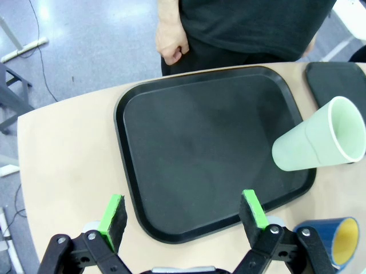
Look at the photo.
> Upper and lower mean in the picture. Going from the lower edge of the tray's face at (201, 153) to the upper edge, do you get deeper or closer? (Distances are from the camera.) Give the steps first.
Normal (right, down, forward): x=0.14, y=-0.27, z=-0.95
Result: deeper
